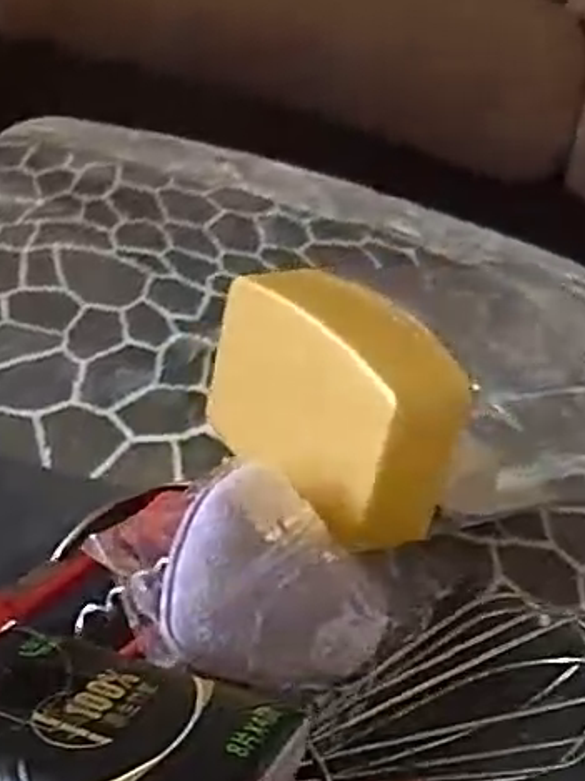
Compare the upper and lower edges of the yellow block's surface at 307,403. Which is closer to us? the upper edge
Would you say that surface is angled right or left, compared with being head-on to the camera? left
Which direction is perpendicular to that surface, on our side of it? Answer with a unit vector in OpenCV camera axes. [-0.80, 0.09, -0.60]
